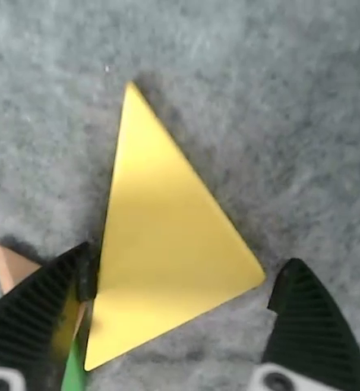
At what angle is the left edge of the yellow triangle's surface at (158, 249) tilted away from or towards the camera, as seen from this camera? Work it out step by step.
Normal (right, down, forward): x=0.05, y=0.40, z=-0.91
Result: 0 degrees.

